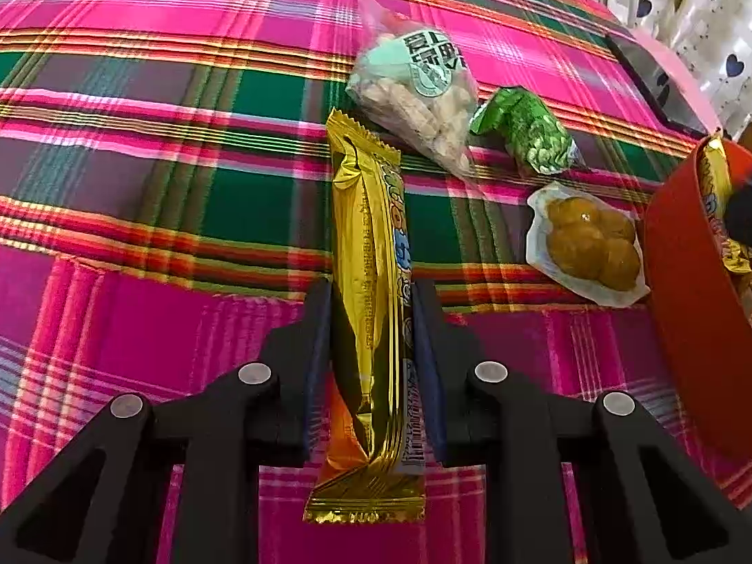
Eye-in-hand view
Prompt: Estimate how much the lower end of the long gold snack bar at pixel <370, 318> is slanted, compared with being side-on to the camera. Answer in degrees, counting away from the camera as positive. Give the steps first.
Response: Ends: lower <376, 523>; upper <364, 109>
Axis, upper to lower (right, down, forward): x=0.03, y=0.91, z=-0.42
Result: -25

